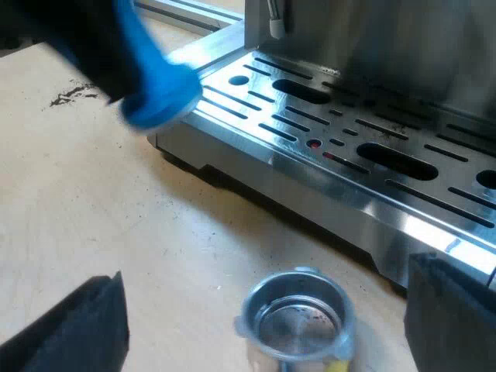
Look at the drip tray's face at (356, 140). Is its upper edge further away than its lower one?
Yes
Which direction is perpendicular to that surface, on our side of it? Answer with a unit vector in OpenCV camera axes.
(-0.09, -0.76, -0.65)
